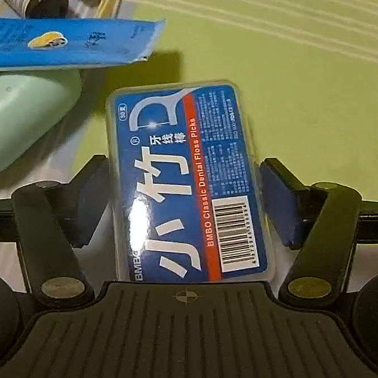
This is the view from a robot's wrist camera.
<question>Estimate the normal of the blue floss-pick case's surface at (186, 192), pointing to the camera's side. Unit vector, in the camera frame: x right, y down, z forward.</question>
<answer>(0.01, -0.25, -0.97)</answer>
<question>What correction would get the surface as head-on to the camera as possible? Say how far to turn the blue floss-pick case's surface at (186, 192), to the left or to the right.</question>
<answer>0 deg</answer>
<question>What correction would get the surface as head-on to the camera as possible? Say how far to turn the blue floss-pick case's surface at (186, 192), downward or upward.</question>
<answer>turn it 14 deg down</answer>
